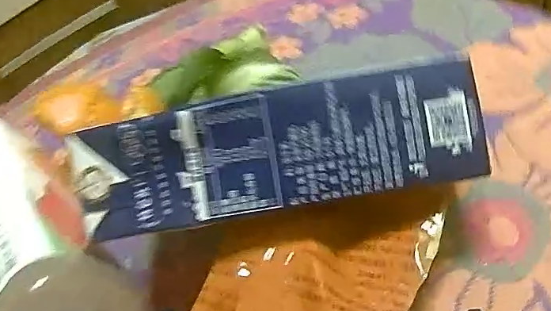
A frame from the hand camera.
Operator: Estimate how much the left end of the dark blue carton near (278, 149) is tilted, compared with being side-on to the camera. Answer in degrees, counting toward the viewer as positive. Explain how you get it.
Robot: Ends: left (78, 198); right (480, 108)
Axis, right to left (right, down, forward): [-0.96, 0.21, 0.16]
Result: -10
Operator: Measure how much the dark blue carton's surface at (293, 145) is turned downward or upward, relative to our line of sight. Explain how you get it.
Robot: Normal (right, down, forward): [-0.15, 0.04, -0.99]
Result: 1 degree downward
